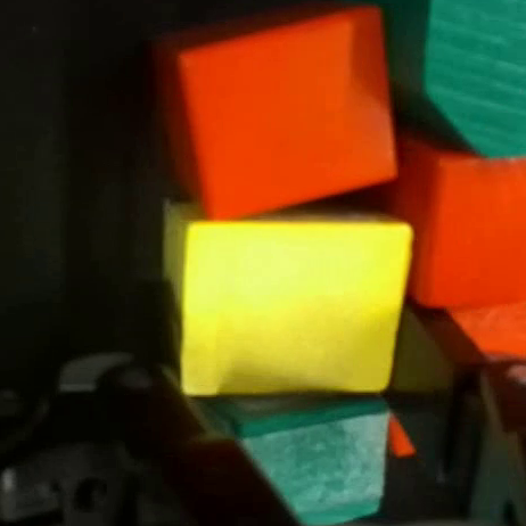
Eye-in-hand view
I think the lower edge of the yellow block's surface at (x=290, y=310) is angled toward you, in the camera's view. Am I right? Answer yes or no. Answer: no
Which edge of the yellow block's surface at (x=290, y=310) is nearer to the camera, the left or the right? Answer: the left edge
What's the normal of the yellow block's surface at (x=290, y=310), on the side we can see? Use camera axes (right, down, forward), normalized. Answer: x=0.26, y=0.34, z=-0.90
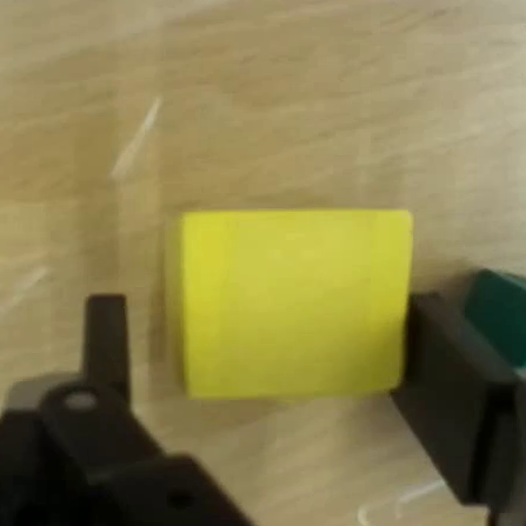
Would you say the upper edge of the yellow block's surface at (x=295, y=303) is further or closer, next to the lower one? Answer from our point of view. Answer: closer
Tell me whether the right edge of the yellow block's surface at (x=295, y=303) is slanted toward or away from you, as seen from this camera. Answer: away from me
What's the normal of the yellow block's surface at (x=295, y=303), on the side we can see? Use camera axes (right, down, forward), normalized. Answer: x=0.18, y=0.28, z=-0.94
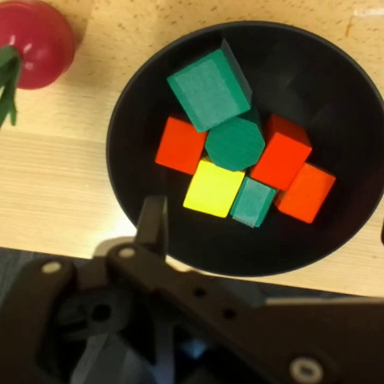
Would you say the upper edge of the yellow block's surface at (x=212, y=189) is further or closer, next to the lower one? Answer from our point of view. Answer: closer
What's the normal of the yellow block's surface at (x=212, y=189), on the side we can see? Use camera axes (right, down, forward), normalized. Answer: x=-0.01, y=0.48, z=-0.88
